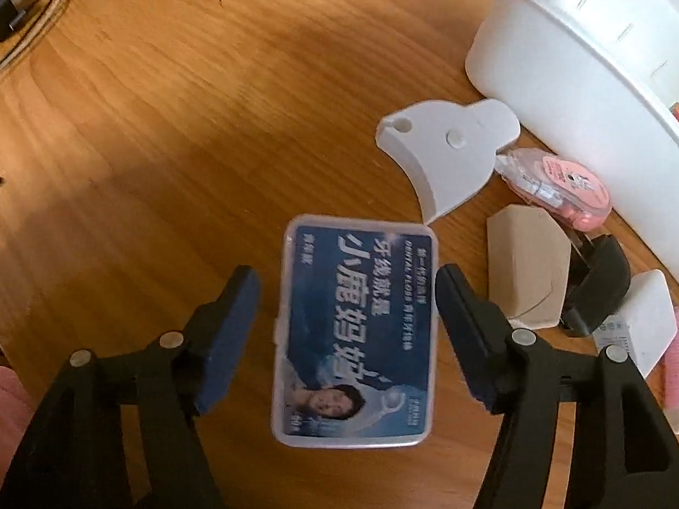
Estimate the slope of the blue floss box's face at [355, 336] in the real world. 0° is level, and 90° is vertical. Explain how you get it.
Normal (right, down, forward): [0.08, -0.22, -0.97]
Up: [0.09, -0.17, -0.98]
Result: 3°
